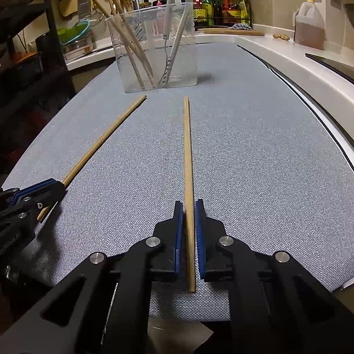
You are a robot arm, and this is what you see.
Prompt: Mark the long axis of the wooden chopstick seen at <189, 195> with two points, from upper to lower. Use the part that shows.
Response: <186, 97> and <191, 292>

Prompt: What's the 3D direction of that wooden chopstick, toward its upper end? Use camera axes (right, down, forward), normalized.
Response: [0.02, -0.74, 0.67]

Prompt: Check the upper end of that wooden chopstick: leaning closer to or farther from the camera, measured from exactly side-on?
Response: Farther.

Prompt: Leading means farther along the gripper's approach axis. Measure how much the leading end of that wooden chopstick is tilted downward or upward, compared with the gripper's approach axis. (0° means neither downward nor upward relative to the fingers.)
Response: 29° up.

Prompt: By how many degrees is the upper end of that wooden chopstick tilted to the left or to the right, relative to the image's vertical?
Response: 2° left.

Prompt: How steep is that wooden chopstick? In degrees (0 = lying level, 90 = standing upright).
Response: 1°.

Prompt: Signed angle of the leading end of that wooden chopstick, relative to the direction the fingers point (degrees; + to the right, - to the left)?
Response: -1

